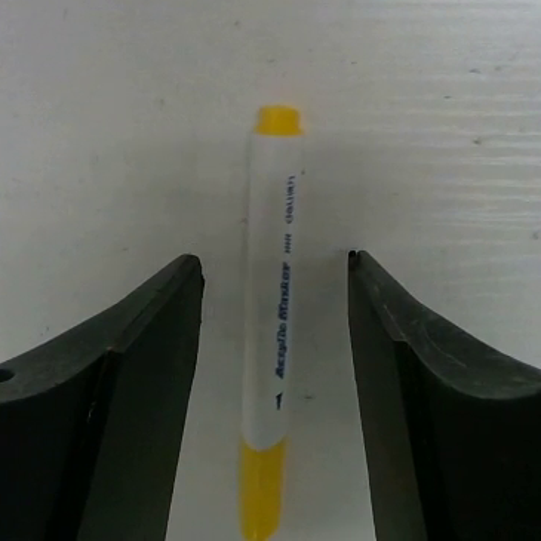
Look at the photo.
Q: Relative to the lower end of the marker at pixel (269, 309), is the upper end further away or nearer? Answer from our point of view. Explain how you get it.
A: Ends: upper (277, 105); lower (259, 540)
Axis, lower to upper (right, down, forward): [0.04, -0.94, -0.33]
Result: Nearer.
